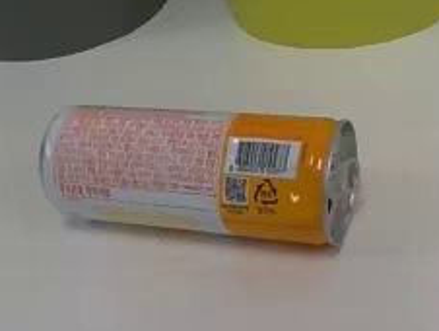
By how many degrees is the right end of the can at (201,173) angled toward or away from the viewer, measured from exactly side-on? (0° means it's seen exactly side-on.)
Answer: 24 degrees toward
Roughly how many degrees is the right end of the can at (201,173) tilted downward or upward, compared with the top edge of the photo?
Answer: 5 degrees down
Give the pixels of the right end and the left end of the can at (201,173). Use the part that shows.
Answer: (358,186) and (41,160)
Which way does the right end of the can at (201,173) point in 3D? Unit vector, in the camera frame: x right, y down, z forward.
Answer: x=0.93, y=0.07, z=-0.37
